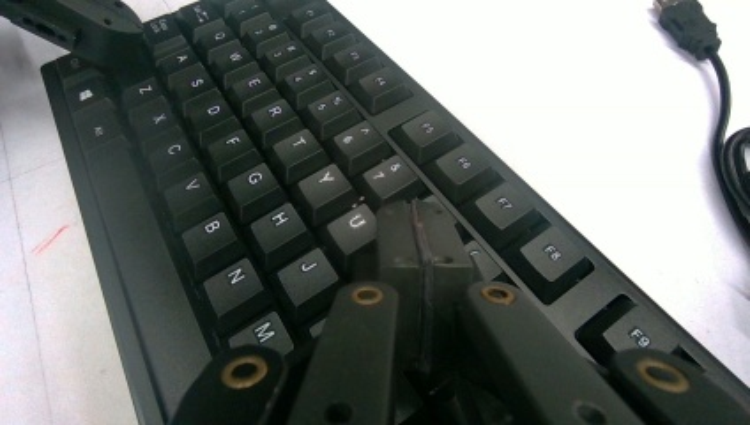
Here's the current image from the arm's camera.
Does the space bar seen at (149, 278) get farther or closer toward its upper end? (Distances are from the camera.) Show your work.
Ends: upper (105, 149); lower (194, 405)
Axis, lower to upper (right, down, forward): [-0.54, -0.71, 0.45]
Result: Farther.
